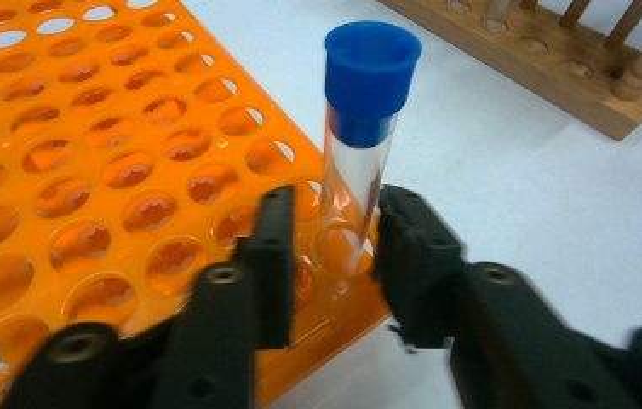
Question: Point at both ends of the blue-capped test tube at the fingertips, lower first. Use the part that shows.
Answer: 337,272 and 376,22

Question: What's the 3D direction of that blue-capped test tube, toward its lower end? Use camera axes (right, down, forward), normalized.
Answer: (-0.03, 0.60, 0.80)

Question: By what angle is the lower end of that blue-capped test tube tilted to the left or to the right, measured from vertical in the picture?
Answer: 9 degrees left

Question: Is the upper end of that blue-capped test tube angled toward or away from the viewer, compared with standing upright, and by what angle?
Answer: 2 degrees away

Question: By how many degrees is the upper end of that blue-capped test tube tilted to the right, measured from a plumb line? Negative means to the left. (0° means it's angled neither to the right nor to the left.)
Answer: -1

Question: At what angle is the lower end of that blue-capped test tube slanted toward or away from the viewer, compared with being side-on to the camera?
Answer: 51 degrees away

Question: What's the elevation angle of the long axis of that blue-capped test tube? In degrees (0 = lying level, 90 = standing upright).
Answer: 88 degrees

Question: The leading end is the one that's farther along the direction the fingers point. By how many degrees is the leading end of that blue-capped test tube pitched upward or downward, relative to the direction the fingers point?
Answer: 55 degrees down

